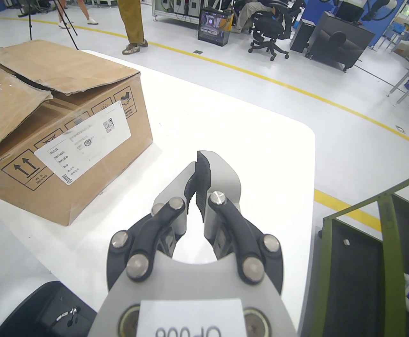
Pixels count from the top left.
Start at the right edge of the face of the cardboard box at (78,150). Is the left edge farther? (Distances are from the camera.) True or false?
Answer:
false
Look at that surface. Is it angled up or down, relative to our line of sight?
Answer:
down
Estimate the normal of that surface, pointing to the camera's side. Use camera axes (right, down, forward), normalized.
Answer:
(0.87, 0.45, -0.19)
